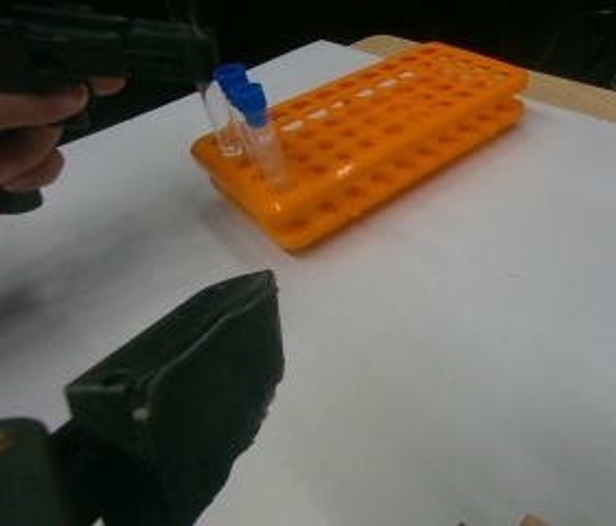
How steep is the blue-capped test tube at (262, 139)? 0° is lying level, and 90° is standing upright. 83 deg
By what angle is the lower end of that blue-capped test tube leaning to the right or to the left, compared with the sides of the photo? to the right by 18 deg
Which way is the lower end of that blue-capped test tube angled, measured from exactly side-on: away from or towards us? away from us
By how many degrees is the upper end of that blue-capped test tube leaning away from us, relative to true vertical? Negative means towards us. -6
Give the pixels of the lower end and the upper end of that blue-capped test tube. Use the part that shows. (279, 191) and (243, 83)
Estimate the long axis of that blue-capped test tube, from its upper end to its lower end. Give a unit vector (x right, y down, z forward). (0.20, 0.66, 0.72)
